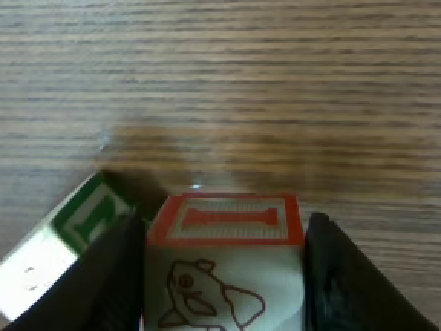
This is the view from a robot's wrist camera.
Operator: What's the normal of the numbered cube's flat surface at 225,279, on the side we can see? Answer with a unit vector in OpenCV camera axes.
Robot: x=-0.01, y=0.18, z=-0.98
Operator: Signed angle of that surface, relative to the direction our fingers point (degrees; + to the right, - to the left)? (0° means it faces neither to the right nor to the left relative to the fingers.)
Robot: 0
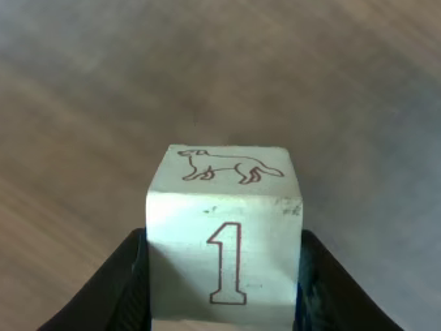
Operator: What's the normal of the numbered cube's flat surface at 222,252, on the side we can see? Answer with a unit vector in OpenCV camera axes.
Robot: x=-0.07, y=0.28, z=-0.96
